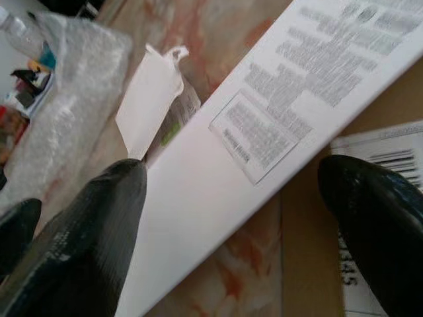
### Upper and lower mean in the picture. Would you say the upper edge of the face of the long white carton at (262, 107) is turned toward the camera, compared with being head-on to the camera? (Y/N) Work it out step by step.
Normal (right, down, forward): [-0.67, -0.33, -0.67]
Result: N

